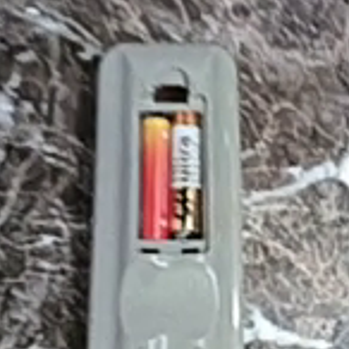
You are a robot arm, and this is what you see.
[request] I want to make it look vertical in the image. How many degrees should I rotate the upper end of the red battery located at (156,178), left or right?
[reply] 0 deg
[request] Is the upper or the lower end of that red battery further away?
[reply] The upper end
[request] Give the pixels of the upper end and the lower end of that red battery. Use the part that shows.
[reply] (156,115) and (156,240)
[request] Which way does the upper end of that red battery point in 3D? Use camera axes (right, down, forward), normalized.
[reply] (-0.02, -0.96, 0.26)
